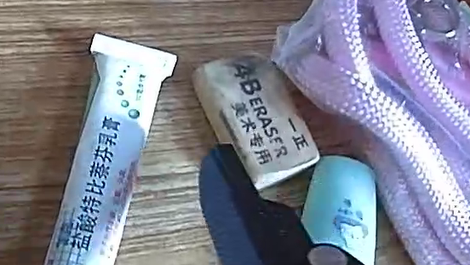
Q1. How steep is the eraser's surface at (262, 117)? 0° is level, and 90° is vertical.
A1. 1°

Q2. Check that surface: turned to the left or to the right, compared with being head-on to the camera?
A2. right

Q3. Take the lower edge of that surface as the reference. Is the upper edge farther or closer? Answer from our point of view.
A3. farther

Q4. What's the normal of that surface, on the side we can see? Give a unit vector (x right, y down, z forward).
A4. (0.34, -0.44, -0.83)

